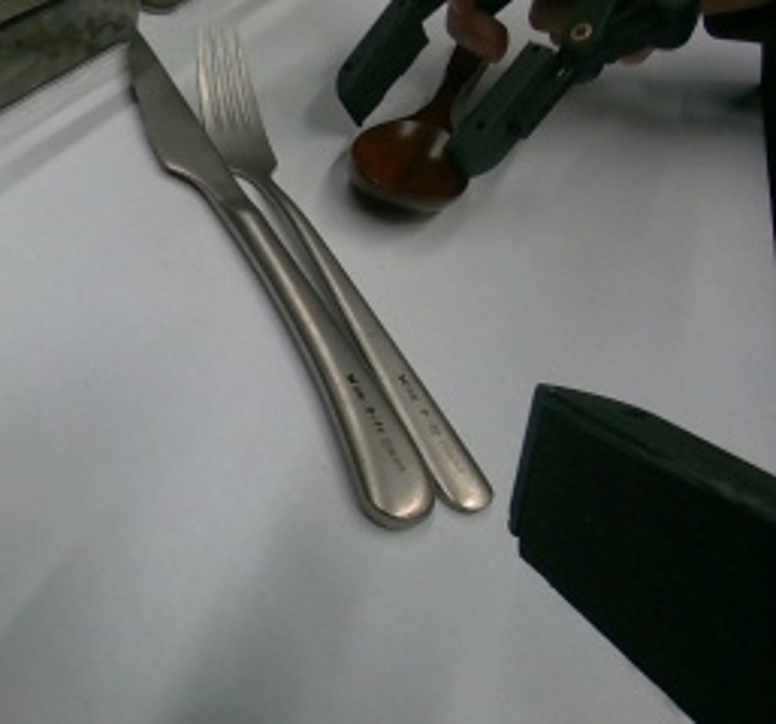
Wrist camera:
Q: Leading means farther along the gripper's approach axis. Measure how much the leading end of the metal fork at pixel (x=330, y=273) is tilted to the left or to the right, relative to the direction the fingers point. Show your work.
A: Ends: upper (x=183, y=47); lower (x=481, y=508)
Axis, lower to upper (right, down, forward): x=-0.46, y=-0.76, z=0.46
Fingers: x=-0.34, y=-0.30, z=0.89
Result: 18° left
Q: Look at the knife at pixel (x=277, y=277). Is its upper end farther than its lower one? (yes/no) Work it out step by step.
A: Ends: upper (x=120, y=45); lower (x=434, y=513)
Axis, lower to upper (right, down, forward): x=-0.51, y=-0.74, z=0.43
Result: Yes
